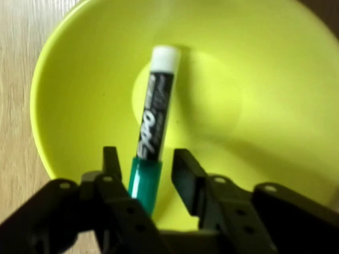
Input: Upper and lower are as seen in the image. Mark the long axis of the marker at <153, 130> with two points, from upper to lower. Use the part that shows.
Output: <167, 46> and <139, 212>
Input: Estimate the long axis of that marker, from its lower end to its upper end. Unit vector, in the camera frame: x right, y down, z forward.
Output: [0.15, -0.99, 0.06]
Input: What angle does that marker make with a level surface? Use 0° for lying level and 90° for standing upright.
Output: 27 deg
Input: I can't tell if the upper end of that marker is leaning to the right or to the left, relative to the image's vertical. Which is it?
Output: right
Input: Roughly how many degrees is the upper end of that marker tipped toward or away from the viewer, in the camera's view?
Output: 3 deg away
